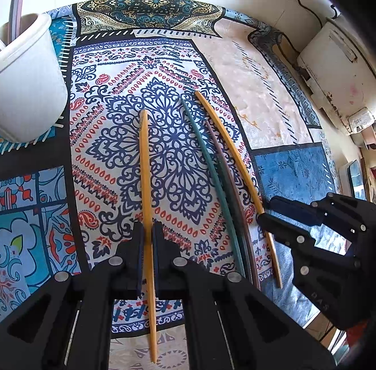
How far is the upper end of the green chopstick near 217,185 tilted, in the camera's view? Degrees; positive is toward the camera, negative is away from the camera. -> -3
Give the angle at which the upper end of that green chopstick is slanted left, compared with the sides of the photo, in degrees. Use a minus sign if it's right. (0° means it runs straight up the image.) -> 19
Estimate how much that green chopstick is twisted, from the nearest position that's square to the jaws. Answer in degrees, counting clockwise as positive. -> -19
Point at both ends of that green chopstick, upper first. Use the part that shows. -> 181,97 and 241,277
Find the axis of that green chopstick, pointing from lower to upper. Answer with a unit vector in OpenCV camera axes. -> (-0.32, -0.94, 0.09)
